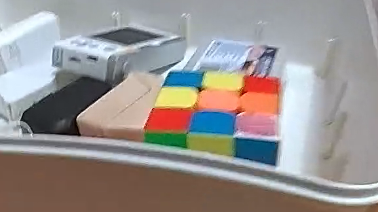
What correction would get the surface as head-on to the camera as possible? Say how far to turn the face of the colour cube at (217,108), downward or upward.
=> Turn it 57° down
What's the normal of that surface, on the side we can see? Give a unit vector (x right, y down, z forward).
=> x=-0.05, y=-0.84, z=-0.54
